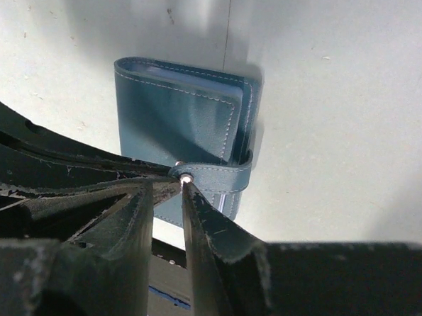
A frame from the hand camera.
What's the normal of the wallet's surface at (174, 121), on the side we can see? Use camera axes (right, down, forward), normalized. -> [-0.33, 0.51, -0.79]
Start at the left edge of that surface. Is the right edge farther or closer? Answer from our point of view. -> Closer
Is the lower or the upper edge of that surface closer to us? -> The upper edge
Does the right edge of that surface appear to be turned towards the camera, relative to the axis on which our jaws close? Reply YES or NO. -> YES
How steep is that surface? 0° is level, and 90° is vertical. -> 3 deg
